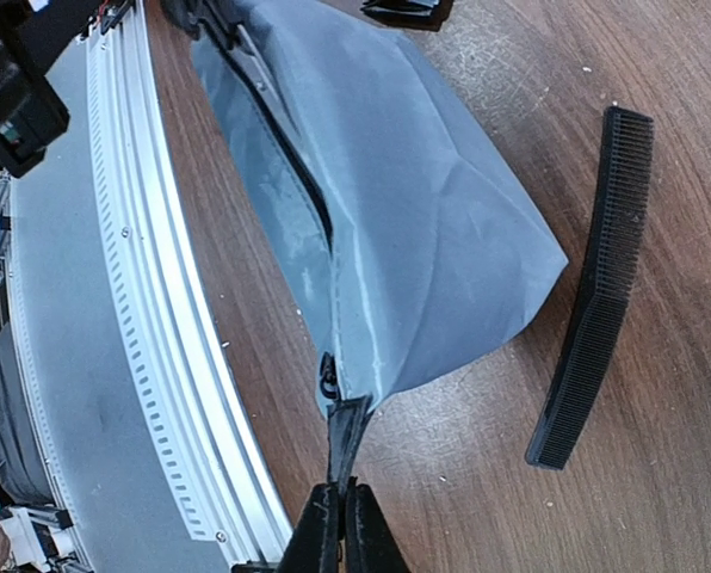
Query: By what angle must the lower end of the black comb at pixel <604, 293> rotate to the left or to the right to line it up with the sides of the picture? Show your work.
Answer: Ends: lower <543, 468>; upper <632, 109>
Result: Turn it 14° right.
